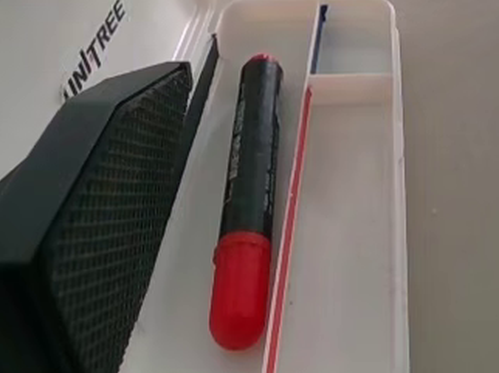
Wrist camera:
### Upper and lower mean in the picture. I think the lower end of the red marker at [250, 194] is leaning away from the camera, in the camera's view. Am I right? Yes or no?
no

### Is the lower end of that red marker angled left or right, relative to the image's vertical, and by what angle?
left by 6 degrees

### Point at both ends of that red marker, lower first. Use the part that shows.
[234, 349] and [264, 54]

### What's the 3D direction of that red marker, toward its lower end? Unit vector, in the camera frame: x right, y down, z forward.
x=-0.07, y=0.80, z=-0.60

